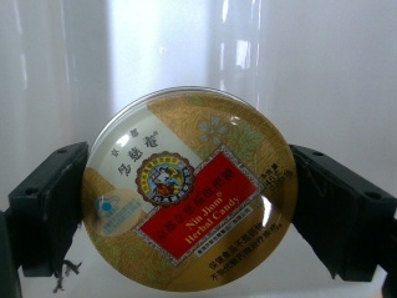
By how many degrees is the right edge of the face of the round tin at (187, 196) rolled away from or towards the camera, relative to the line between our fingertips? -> 1 degree away
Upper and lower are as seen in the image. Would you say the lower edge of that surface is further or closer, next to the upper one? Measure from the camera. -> Further
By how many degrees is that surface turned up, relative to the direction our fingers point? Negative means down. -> 5
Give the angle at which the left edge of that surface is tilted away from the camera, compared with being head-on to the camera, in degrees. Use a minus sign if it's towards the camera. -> -8
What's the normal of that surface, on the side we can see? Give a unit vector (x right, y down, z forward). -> [0.17, 0.23, -0.96]
